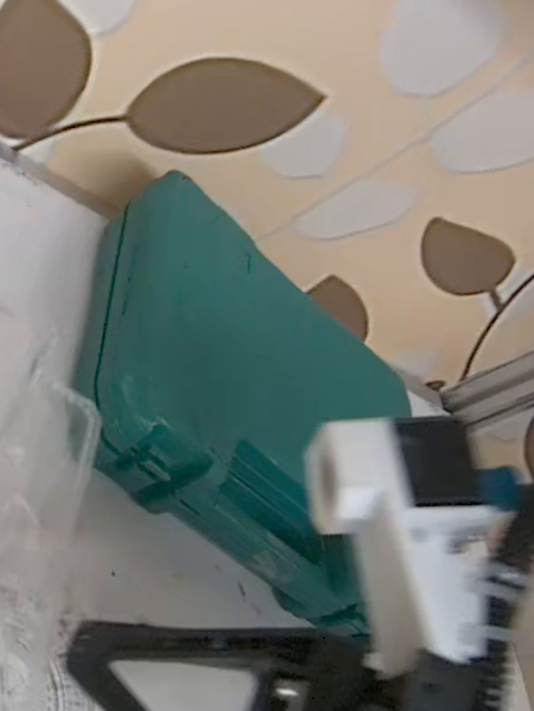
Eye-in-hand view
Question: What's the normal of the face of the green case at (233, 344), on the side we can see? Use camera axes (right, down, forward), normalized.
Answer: x=0.78, y=-0.41, z=-0.48

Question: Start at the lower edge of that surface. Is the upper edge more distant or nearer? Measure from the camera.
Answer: more distant

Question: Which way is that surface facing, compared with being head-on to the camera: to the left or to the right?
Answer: right

